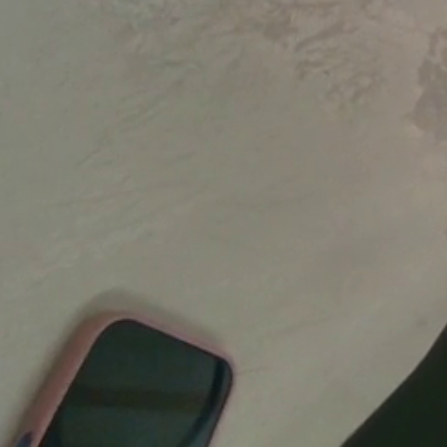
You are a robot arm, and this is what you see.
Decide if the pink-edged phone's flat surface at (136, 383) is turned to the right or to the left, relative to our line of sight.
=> right
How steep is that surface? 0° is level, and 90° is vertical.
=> 0 degrees
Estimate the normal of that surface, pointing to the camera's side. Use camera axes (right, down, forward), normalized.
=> x=0.66, y=0.04, z=-0.75
